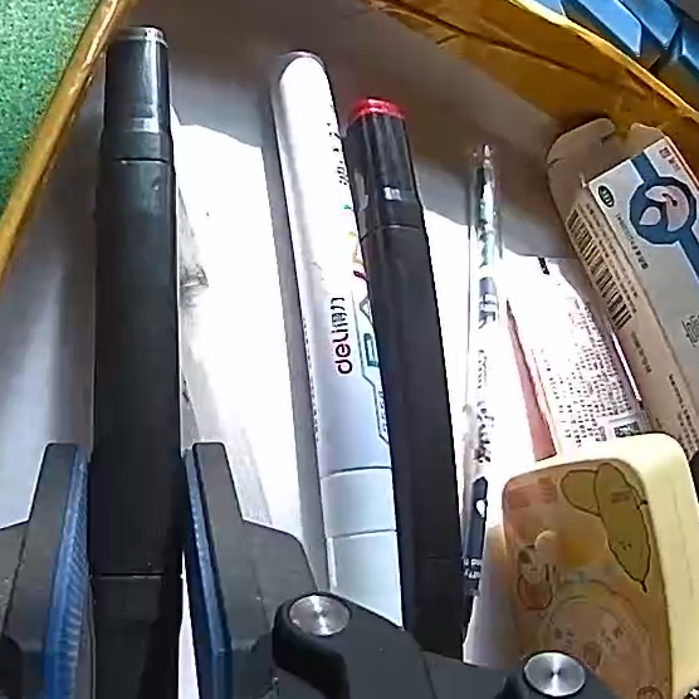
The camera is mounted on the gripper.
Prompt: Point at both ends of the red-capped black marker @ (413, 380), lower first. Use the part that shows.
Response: (436, 661) and (366, 99)

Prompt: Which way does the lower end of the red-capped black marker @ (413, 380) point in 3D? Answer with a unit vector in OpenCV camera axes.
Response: x=0.11, y=0.95, z=-0.30

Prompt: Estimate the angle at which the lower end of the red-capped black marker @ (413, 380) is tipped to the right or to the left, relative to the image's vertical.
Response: right by 7 deg

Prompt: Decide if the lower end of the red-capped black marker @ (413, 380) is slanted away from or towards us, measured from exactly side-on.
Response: towards

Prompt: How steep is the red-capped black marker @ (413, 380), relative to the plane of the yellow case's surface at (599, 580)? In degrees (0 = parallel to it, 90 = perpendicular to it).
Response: 12 deg

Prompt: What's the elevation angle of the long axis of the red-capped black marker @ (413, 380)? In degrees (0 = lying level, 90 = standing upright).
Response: 0 deg

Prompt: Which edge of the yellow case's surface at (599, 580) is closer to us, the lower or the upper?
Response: upper

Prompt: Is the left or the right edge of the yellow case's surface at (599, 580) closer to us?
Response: right

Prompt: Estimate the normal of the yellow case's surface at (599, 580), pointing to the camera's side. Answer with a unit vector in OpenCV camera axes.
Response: x=-0.82, y=0.15, z=-0.56

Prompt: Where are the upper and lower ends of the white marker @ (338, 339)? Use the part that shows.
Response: (291, 54) and (365, 625)

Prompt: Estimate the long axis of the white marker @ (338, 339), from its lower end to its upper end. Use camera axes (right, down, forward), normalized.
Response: x=-0.13, y=-0.95, z=0.29

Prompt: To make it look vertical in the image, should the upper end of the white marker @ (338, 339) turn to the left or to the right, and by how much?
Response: turn it right by 7 deg

